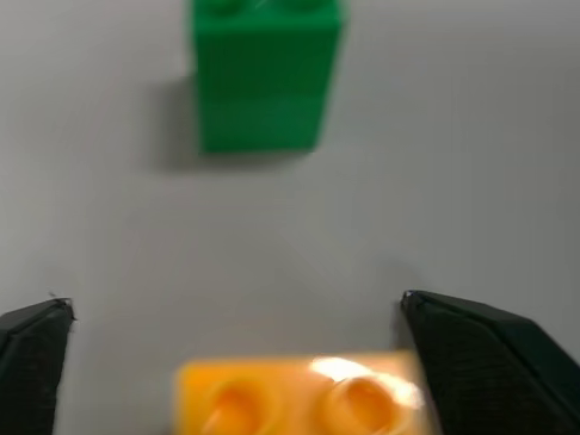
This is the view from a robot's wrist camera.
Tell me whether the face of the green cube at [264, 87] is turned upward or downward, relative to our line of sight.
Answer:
downward
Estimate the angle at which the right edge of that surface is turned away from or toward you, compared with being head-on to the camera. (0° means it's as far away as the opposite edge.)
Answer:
8 degrees away from me
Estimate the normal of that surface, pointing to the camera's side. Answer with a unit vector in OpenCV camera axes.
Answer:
x=0.12, y=0.83, z=-0.55
